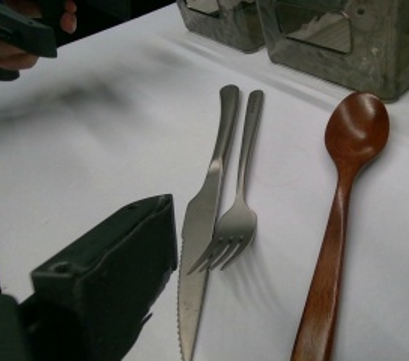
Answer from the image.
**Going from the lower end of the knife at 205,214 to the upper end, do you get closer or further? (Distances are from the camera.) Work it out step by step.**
Ends: upper 234,86; lower 173,359
Axis, lower to upper (right, down, forward): x=0.17, y=-0.73, z=0.66
Result: Further.

